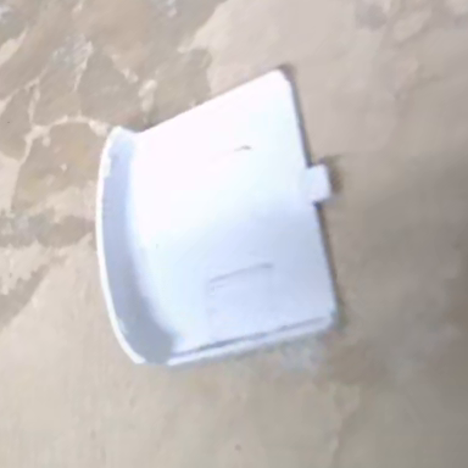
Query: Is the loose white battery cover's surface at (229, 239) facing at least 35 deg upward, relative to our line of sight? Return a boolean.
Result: false
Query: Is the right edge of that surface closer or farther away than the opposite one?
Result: closer
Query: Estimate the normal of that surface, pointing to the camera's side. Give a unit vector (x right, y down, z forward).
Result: x=-0.47, y=-0.24, z=-0.85
